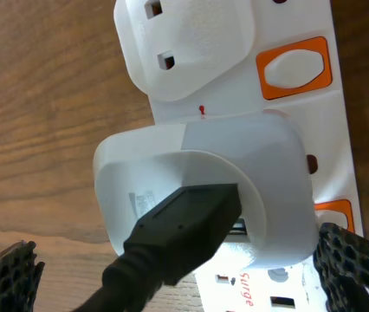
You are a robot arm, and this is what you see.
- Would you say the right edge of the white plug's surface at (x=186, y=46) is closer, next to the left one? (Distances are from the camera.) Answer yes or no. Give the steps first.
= Normal (right, down, forward): [-0.35, 0.29, -0.89]
Result: yes
